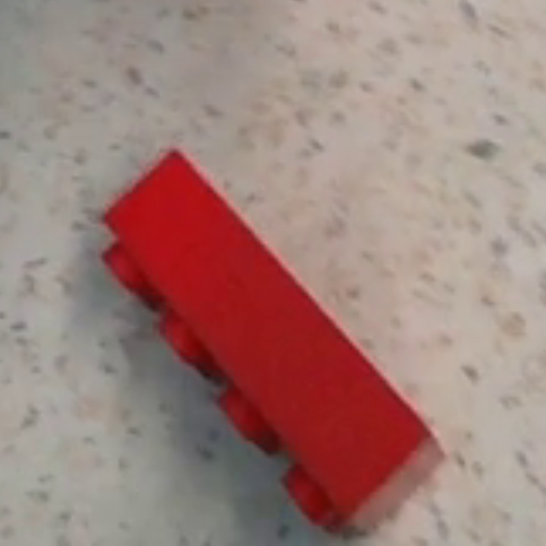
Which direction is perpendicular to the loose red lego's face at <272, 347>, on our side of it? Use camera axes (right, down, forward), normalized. [-0.15, -0.21, -0.97]
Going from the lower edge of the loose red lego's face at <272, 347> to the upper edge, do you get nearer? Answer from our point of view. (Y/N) N
